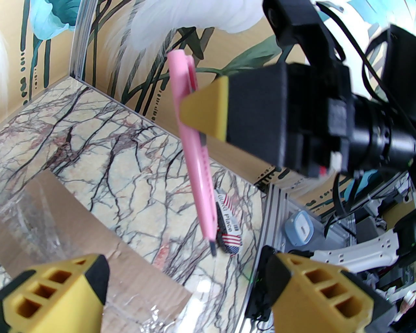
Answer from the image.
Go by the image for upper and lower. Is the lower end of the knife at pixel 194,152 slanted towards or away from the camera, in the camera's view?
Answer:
Away
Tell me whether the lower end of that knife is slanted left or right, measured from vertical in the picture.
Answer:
Right
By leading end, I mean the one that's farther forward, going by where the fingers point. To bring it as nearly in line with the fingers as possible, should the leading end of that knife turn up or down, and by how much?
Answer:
Turn it 71° down
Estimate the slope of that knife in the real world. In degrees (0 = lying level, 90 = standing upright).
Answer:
35°
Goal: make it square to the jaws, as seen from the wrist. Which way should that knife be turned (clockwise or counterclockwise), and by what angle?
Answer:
Turn it 13° clockwise
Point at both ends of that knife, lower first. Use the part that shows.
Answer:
214,255 and 172,50
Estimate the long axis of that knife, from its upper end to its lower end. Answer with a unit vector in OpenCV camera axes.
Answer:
[0.19, 0.96, 0.20]
